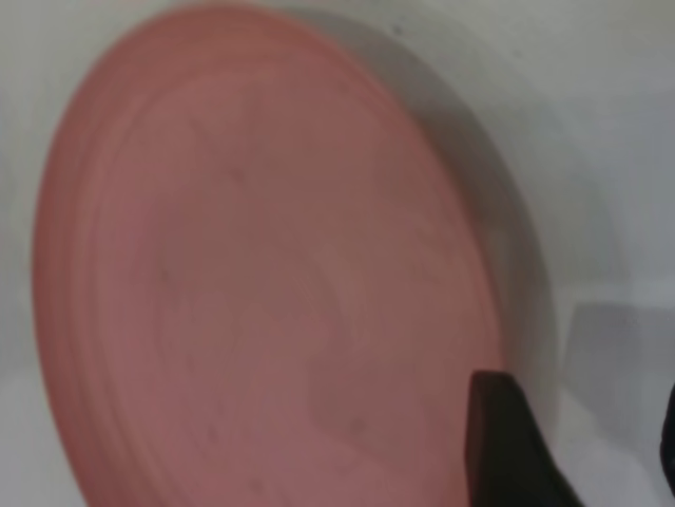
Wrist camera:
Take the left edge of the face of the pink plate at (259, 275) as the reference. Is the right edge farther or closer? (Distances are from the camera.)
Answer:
Closer
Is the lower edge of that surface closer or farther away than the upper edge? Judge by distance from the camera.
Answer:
Farther away
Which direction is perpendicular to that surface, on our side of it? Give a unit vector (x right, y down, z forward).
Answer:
[-0.59, 0.10, -0.80]
